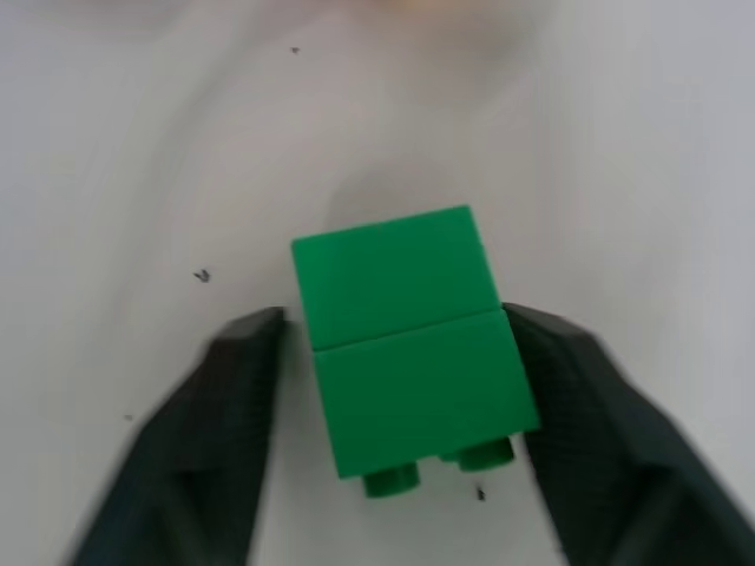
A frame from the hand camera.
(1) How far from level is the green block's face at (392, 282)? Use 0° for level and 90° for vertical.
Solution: 1 degree
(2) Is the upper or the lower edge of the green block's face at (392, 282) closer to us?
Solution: the lower edge
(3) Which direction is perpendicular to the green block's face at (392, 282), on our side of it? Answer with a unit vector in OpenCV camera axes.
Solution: [0.02, -0.30, -0.95]
